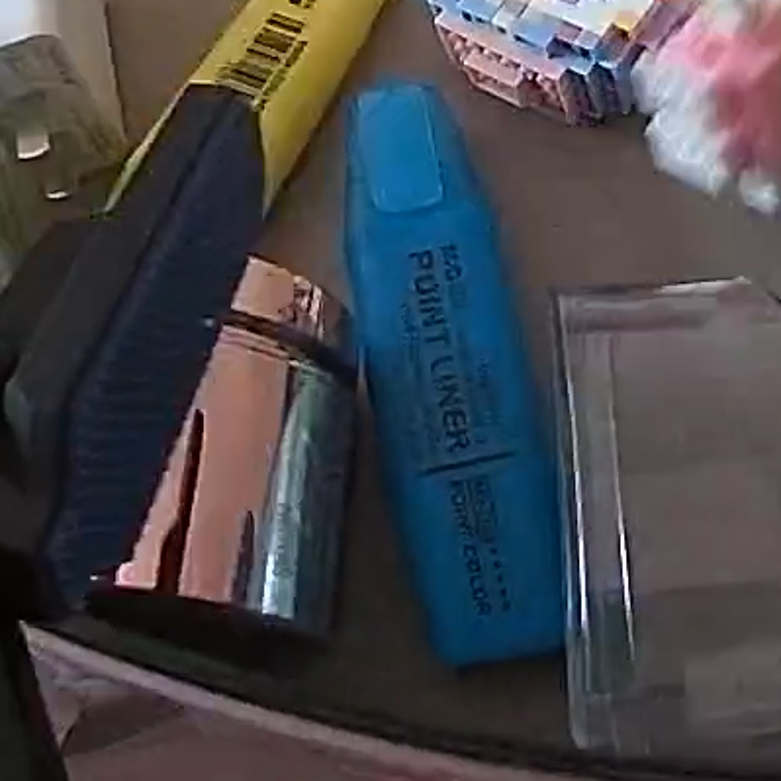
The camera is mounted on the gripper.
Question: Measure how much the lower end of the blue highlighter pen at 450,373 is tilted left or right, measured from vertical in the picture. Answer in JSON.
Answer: {"direction": "right", "degrees": 11}

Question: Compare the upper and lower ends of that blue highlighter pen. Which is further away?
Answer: upper

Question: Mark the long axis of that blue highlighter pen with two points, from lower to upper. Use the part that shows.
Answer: 511,663 and 398,77

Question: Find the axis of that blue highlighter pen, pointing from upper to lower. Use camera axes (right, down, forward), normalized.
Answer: (0.13, 0.92, -0.37)

